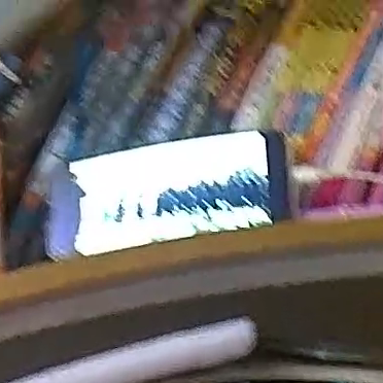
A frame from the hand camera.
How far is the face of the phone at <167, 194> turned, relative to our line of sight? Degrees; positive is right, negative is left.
-4
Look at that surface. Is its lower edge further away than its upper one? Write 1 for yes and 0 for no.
0
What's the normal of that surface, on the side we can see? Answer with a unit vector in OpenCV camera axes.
x=-0.03, y=-0.48, z=-0.87
